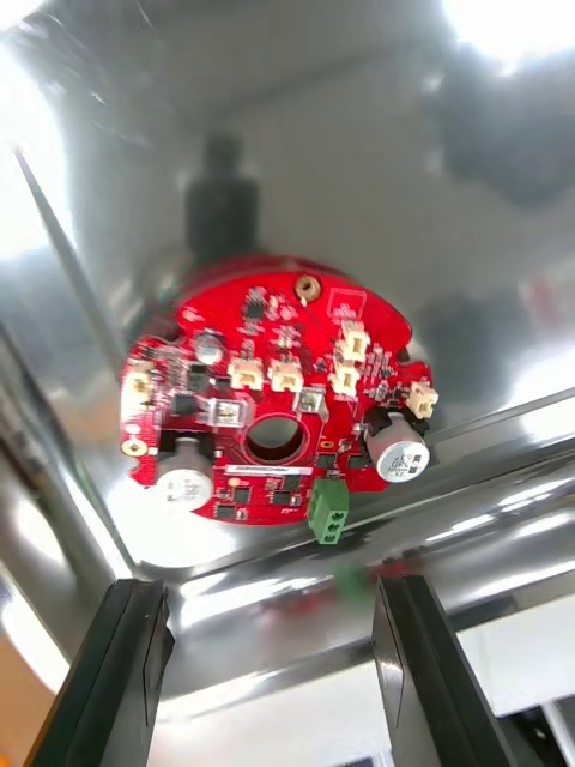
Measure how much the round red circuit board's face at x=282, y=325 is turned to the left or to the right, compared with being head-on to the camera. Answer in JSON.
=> {"direction": "right", "degrees": 9}
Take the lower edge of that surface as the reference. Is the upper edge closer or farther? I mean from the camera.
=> closer
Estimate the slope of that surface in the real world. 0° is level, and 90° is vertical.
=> 9°
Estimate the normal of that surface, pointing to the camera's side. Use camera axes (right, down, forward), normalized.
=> (0.15, 0.52, -0.84)
